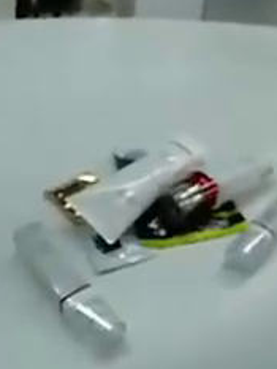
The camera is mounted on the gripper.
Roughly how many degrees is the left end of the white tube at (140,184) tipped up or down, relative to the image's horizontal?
37 degrees down

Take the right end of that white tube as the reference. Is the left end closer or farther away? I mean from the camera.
closer

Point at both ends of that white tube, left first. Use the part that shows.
(83,225) and (196,141)

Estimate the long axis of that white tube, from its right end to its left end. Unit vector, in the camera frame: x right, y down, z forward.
[-0.65, 0.48, -0.59]

